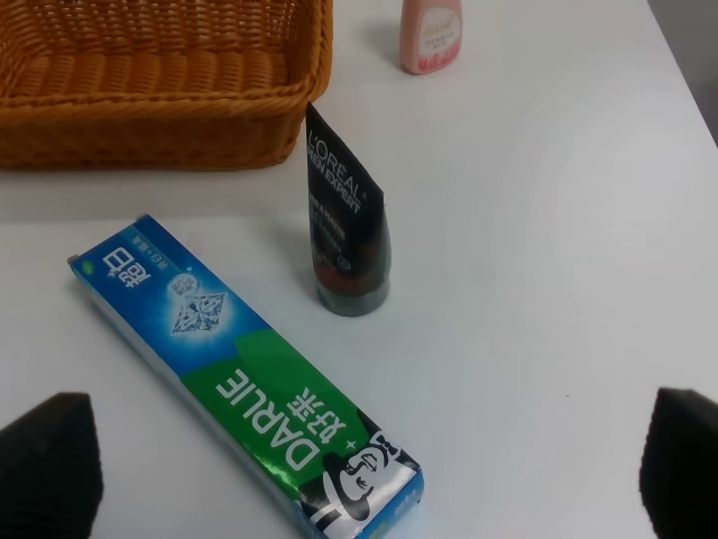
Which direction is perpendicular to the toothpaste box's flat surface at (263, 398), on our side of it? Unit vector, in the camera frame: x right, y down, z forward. (-0.01, -0.58, -0.81)
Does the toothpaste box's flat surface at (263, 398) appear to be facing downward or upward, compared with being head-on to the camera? Up.
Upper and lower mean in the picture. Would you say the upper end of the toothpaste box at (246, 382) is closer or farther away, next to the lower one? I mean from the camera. Farther away.
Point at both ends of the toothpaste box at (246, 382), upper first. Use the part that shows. (99, 233) and (392, 532)
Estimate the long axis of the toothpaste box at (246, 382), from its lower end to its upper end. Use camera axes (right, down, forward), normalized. (-0.70, -0.57, 0.42)
